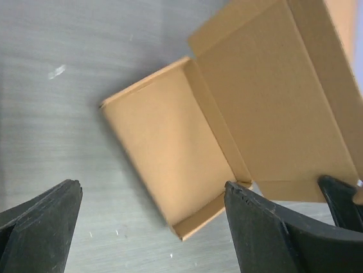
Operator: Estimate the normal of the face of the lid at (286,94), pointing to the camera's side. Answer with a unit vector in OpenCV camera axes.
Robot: (-0.69, 0.48, -0.54)
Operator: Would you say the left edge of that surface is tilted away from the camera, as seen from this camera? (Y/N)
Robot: Y
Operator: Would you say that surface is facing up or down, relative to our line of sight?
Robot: Down
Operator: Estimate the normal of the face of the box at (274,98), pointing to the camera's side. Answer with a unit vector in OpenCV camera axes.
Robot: (-0.70, 0.48, -0.53)
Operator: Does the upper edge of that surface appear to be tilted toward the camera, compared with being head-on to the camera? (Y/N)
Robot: Y
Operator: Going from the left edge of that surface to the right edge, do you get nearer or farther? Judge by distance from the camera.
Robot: Nearer
